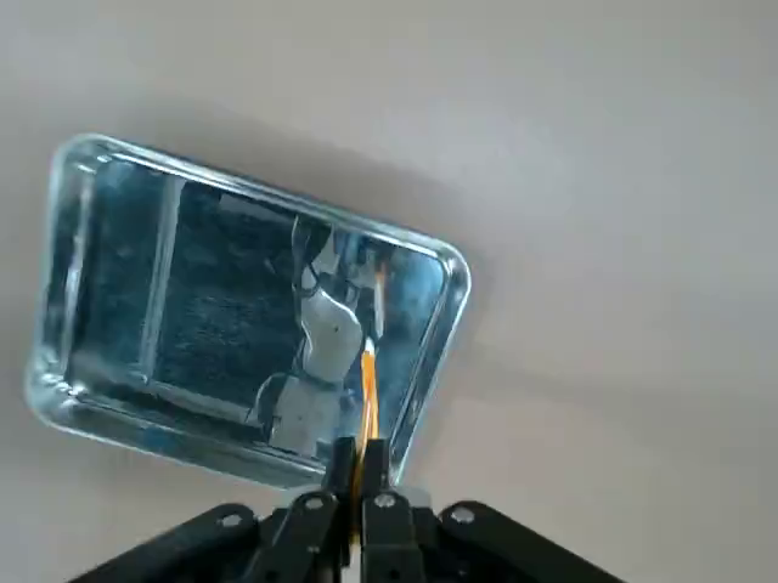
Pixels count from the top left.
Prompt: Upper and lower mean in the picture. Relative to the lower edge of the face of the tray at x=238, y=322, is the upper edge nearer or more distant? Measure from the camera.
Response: Nearer

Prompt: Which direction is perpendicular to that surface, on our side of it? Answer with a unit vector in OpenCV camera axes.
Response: (-0.01, 0.25, -0.97)

